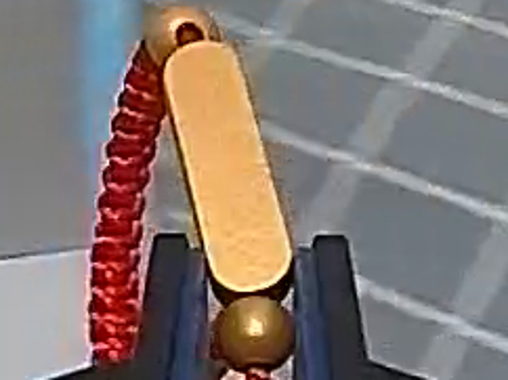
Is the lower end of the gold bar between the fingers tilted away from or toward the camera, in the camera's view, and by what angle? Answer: toward by 46°
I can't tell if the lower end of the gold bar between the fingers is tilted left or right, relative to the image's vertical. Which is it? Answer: right
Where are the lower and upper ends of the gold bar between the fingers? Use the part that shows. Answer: (258, 298) and (192, 42)
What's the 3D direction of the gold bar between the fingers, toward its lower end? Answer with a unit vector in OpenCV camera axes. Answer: [0.19, 0.69, -0.70]
